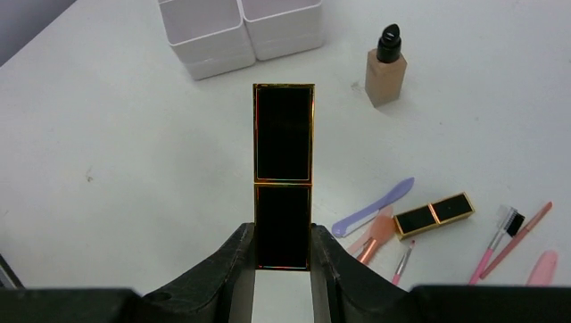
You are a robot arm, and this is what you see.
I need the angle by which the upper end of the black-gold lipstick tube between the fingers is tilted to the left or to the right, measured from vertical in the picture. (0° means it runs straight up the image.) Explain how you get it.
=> Ends: upper (282, 83); lower (284, 268)
Result: 1° left.
